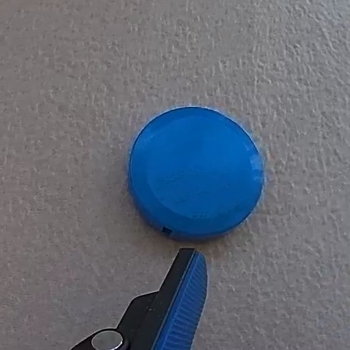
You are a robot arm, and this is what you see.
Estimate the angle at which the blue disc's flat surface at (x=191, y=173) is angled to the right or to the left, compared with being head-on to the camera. 11° to the right
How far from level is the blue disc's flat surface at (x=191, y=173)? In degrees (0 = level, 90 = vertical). 1°
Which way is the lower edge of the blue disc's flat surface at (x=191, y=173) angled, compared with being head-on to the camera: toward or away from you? toward me
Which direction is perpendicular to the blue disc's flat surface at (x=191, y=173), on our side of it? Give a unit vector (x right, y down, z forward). x=0.14, y=-0.33, z=-0.93
